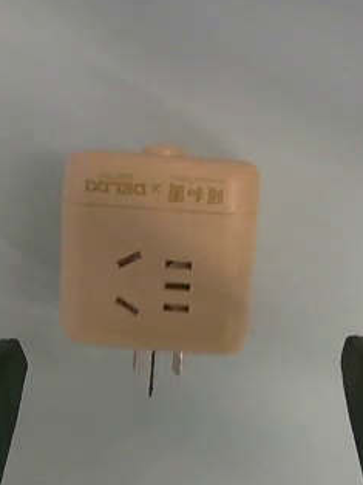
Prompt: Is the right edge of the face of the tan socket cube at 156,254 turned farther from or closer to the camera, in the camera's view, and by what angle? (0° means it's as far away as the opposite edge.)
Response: closer to the camera by 5°

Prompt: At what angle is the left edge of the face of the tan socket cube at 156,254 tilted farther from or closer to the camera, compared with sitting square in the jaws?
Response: farther from the camera by 2°

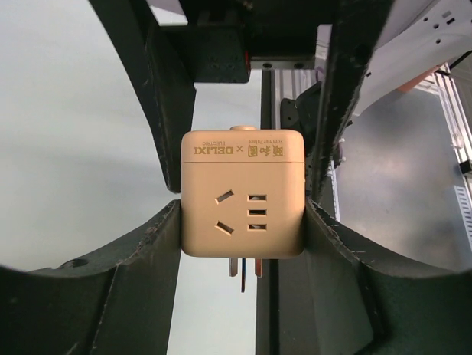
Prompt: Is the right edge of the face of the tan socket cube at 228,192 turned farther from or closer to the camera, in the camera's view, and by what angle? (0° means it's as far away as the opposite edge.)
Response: closer to the camera by 7°

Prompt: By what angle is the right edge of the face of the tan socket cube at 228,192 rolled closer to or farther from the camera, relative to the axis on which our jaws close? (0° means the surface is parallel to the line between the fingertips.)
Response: closer to the camera by 3°

